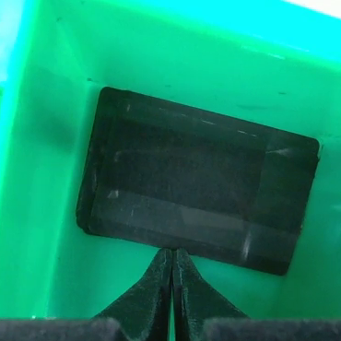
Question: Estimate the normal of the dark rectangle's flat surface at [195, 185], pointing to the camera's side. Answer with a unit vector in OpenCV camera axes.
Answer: [0.10, -0.02, -1.00]

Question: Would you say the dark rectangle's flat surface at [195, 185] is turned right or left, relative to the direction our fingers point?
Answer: Right

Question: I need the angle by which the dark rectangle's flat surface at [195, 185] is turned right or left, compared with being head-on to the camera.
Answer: 9° right

